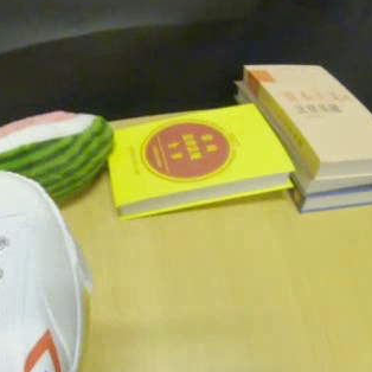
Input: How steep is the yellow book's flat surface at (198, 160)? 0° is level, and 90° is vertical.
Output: 9 degrees
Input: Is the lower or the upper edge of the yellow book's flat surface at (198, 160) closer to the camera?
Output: The lower edge
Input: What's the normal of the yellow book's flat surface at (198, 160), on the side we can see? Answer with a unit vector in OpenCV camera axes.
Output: (-0.07, -0.64, -0.77)
